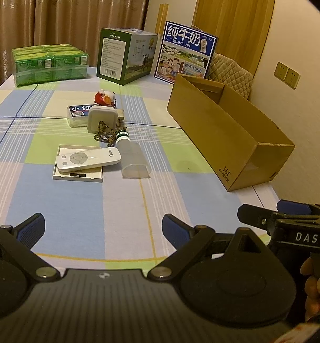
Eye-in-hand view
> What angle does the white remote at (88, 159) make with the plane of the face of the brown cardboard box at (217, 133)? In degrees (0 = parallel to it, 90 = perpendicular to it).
84 degrees
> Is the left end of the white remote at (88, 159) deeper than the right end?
no
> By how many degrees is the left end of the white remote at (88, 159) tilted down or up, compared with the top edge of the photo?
10 degrees down
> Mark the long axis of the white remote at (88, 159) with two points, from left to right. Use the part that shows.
(56, 165) and (120, 154)
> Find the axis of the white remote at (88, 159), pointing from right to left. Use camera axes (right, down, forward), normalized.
(-0.86, 0.19, -0.48)
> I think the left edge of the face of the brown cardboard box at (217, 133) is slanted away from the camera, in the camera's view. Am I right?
yes
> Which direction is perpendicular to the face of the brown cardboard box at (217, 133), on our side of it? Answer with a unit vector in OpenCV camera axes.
(-0.89, 0.10, -0.45)
